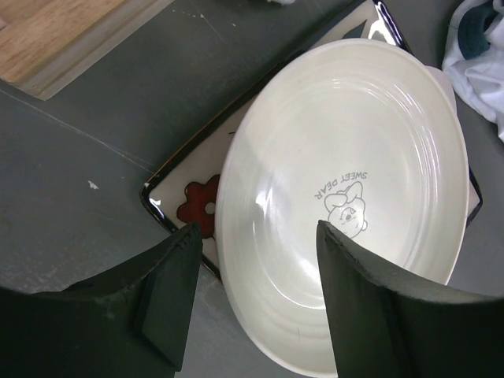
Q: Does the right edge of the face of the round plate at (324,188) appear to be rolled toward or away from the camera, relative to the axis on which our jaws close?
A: Away.
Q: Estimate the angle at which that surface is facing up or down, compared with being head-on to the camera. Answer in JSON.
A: {"direction": "down", "degrees": 11}
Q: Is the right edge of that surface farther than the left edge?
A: Yes.
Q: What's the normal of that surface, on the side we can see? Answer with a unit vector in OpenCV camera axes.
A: (0.39, 0.15, -0.91)
